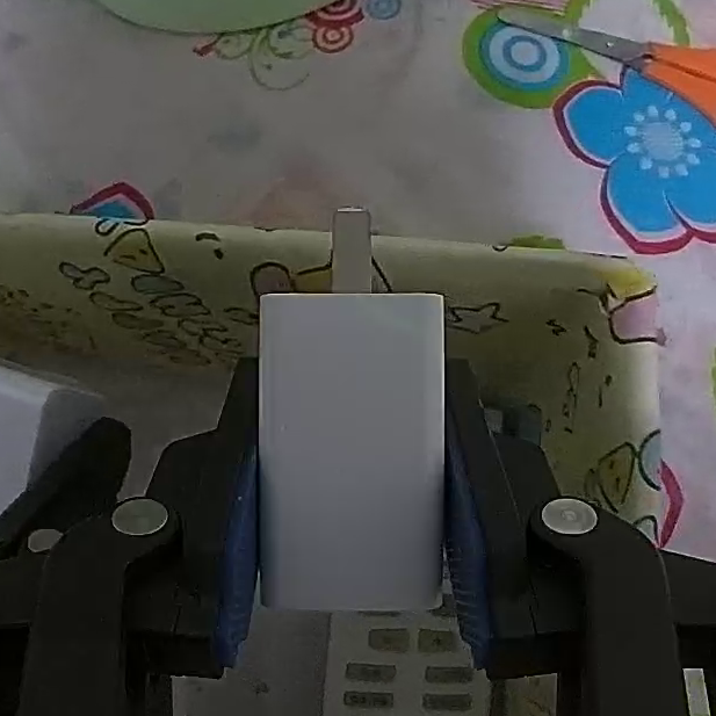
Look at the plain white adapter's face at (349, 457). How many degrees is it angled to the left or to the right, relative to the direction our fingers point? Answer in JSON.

{"direction": "left", "degrees": 5}

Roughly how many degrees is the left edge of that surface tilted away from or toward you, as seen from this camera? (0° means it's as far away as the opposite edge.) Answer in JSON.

{"direction": "away", "degrees": 4}

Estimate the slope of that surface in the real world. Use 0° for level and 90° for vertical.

14 degrees

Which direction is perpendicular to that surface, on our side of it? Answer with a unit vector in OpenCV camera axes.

[-0.06, -0.04, -1.00]

